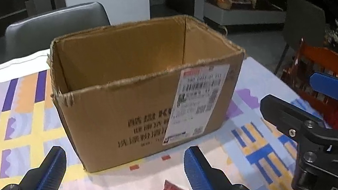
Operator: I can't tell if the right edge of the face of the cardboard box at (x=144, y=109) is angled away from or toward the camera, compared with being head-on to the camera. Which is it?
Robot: away from the camera
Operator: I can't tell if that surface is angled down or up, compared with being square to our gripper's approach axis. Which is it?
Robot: down
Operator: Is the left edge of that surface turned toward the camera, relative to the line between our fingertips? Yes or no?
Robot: yes
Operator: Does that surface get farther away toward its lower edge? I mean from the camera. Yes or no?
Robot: yes
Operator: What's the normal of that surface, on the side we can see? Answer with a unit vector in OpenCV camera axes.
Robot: x=0.45, y=0.61, z=-0.65
